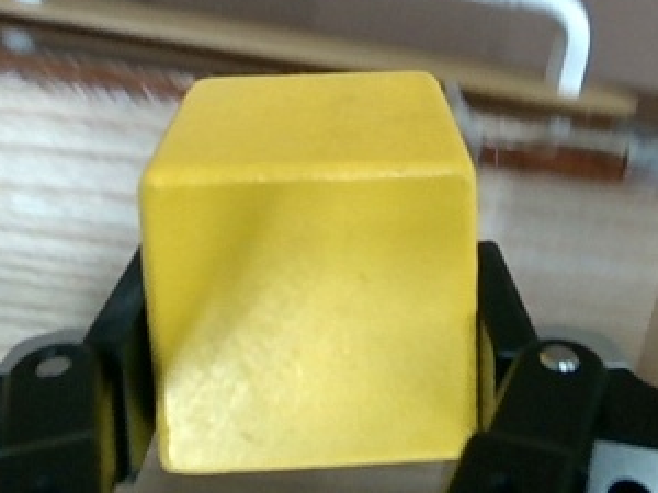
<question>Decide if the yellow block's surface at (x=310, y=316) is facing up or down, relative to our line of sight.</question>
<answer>down</answer>
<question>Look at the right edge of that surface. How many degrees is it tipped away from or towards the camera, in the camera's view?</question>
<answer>towards the camera by 2 deg</answer>
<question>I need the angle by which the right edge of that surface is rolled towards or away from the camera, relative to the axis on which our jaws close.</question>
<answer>away from the camera by 1 deg</answer>
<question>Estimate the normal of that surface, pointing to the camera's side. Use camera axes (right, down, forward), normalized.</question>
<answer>x=-0.02, y=0.40, z=-0.92</answer>
